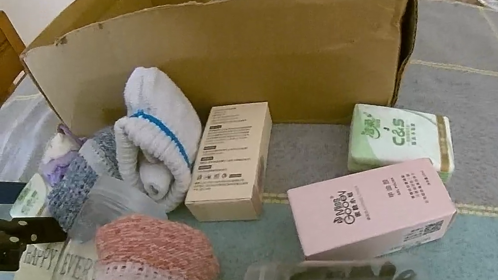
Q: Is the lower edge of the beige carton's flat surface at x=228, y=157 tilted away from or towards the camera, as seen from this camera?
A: towards
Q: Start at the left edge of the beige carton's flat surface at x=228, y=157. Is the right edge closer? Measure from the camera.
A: yes
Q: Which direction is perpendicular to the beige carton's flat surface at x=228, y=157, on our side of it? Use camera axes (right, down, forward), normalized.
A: [-0.21, -0.66, -0.72]
